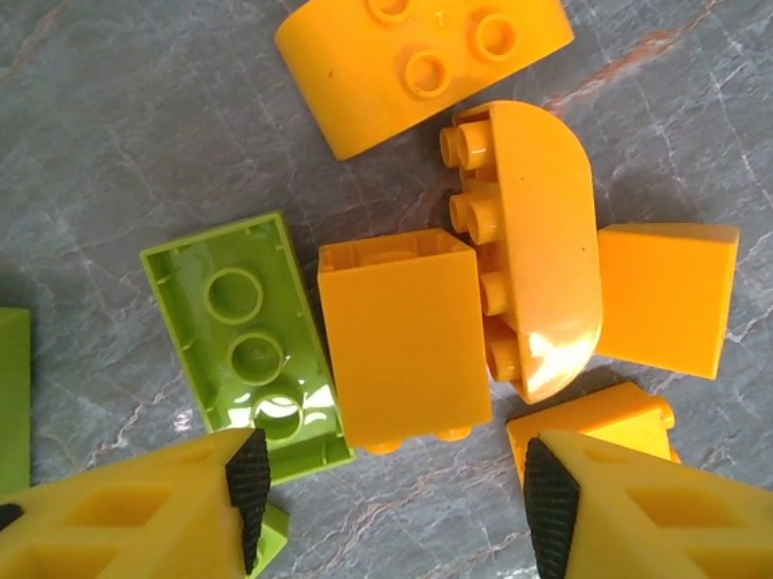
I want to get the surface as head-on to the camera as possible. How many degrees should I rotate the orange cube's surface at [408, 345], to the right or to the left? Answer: Turn it 8° to the left
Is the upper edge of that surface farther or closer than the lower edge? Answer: Closer
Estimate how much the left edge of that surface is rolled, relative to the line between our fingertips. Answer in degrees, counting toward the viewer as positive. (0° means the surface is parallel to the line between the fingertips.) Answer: 7
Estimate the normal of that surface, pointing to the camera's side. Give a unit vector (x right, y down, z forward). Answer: x=0.09, y=0.25, z=-0.96
